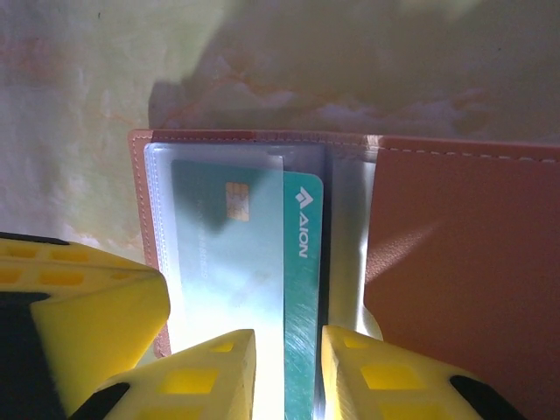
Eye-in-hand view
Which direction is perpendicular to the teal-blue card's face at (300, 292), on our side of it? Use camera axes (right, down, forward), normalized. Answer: (-0.51, 0.26, -0.82)
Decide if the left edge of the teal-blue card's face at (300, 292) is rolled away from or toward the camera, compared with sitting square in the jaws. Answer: away from the camera
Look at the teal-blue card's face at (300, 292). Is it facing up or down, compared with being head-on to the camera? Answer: down
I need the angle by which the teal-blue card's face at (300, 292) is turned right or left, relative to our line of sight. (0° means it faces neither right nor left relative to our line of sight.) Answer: left by 31°
